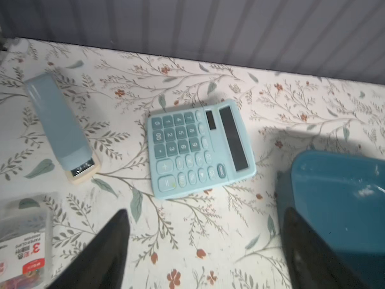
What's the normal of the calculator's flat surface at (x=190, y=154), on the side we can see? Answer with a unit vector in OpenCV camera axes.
[0.05, -0.37, -0.93]
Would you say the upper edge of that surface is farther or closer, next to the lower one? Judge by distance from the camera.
farther
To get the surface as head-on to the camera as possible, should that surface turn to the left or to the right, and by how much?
turn it left by 3°
